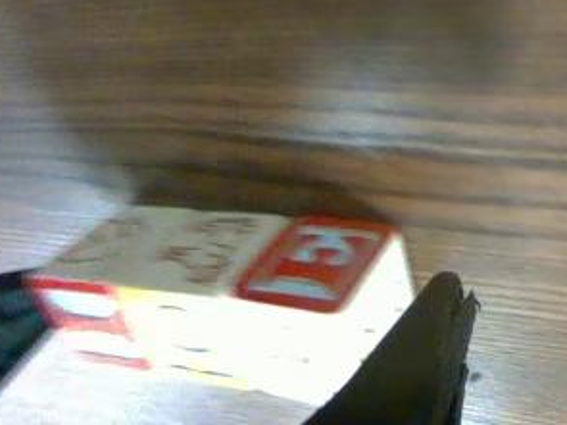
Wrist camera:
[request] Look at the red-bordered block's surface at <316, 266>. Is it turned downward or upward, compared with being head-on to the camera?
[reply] Up
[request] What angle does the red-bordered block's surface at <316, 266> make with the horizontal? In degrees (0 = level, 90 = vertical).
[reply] 87°
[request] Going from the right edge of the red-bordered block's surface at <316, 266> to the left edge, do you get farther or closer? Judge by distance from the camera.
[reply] Farther
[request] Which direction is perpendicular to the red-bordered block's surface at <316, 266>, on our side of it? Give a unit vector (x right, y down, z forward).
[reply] x=-0.27, y=-0.78, z=-0.56
